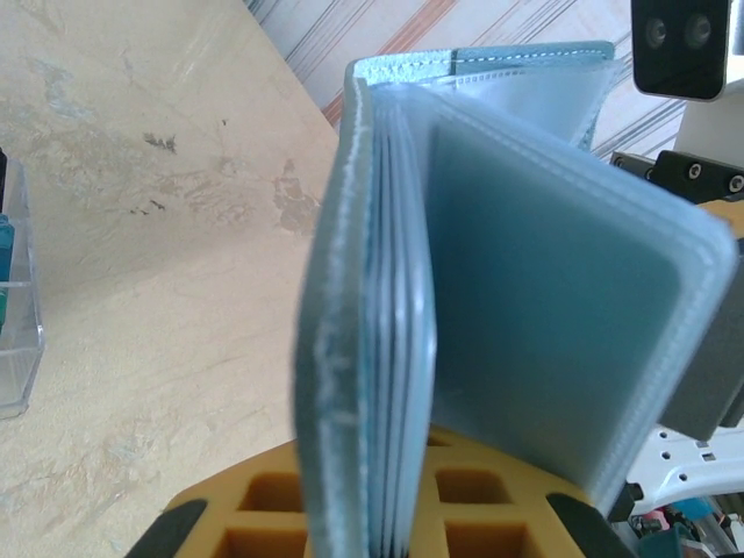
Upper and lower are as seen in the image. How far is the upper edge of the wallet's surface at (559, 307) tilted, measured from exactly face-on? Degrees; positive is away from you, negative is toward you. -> -17
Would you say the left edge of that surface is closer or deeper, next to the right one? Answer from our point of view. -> Deeper.
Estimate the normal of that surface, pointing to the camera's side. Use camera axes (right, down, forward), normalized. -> (-0.66, 0.22, -0.72)
